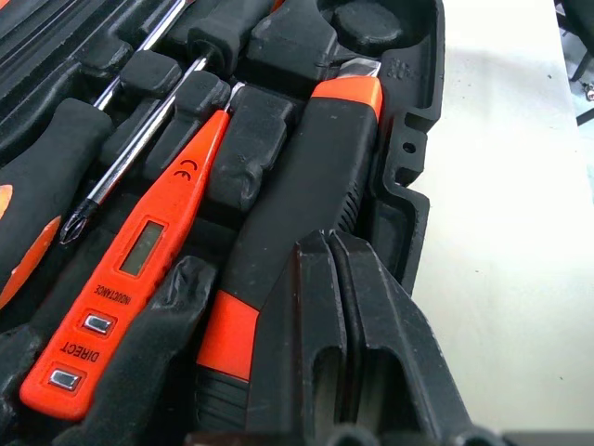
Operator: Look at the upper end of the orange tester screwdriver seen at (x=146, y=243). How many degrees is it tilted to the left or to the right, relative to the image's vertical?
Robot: 32 deg to the right
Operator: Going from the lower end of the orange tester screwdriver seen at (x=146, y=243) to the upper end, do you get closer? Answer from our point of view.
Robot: no
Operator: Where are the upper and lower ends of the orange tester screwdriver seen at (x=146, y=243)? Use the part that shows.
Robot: (x=232, y=105) and (x=43, y=413)
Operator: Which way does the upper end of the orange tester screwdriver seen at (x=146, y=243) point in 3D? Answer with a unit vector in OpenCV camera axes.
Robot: x=0.31, y=-0.80, z=0.51
